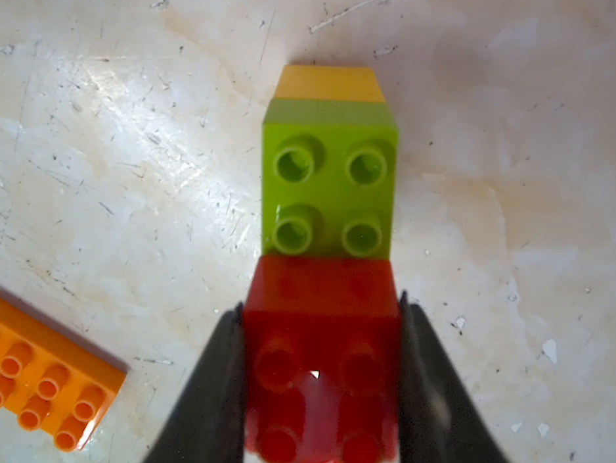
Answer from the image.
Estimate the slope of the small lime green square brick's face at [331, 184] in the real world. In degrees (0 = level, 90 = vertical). 6°
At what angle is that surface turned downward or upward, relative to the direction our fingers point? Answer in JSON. {"direction": "up", "degrees": 22}
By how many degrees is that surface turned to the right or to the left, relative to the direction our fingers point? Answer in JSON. {"direction": "none", "degrees": 0}
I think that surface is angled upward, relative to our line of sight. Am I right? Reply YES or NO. NO
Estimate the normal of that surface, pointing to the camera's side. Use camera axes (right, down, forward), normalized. [-0.03, 0.38, -0.92]
